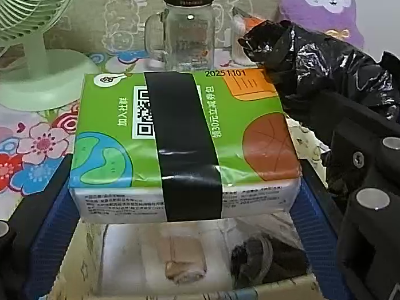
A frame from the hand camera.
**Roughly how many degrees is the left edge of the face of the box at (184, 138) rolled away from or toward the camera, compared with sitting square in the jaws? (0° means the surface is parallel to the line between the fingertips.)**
toward by 2 degrees

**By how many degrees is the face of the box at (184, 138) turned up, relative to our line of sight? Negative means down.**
35

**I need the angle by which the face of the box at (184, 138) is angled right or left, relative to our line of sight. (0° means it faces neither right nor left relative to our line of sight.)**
right by 3 degrees

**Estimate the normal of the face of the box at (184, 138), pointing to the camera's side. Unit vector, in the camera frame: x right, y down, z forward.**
[0.08, -0.54, -0.84]

